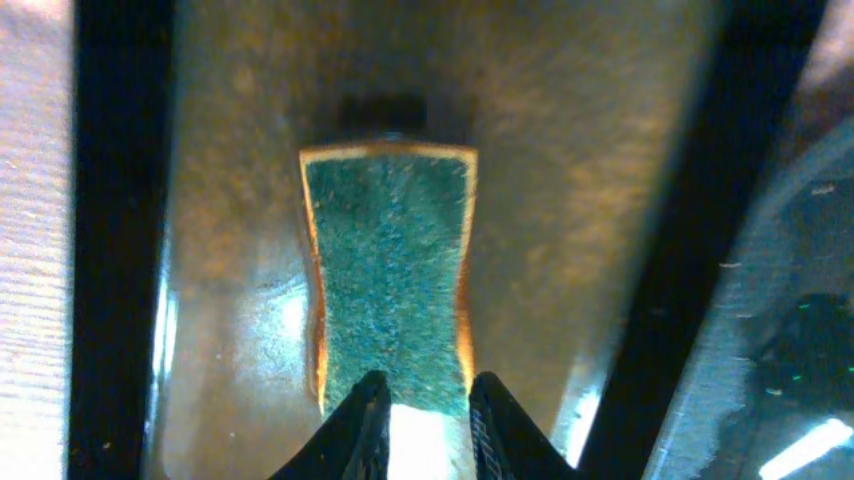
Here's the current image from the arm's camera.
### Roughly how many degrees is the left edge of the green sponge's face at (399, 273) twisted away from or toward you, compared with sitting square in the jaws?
Toward by 4 deg

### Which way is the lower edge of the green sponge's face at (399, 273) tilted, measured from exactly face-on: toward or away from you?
Away

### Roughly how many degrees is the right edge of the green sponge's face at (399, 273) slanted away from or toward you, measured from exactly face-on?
0 deg

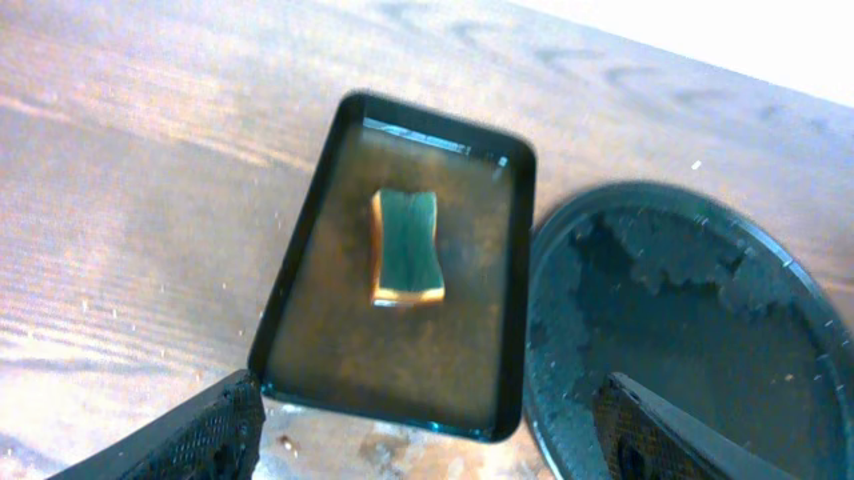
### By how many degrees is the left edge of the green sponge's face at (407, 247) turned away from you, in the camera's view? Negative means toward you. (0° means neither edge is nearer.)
-10

